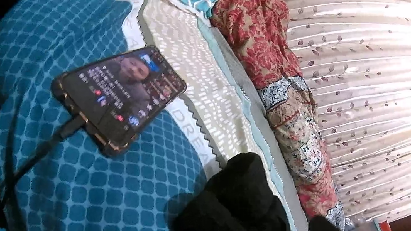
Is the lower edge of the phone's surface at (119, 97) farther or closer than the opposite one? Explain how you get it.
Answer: Normal (right, down, forward): [0.79, -0.47, -0.39]
Result: closer
